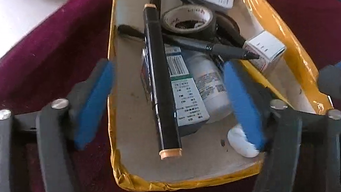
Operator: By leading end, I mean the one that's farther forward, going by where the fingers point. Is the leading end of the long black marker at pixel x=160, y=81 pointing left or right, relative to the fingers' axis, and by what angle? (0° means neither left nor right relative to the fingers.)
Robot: 9° left.
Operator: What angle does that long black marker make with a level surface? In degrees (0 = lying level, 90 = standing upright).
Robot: 1°.
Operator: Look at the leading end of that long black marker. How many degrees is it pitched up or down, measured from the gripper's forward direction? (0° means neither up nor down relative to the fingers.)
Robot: 23° up.
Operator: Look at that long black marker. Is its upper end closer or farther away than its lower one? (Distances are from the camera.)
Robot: Farther away.
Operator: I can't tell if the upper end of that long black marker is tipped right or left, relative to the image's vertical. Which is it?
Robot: Left.
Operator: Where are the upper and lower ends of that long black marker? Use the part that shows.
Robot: x=149, y=3 and x=172, y=158
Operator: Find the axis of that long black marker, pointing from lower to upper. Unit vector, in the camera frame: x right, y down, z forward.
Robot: [-0.15, -0.88, 0.44]
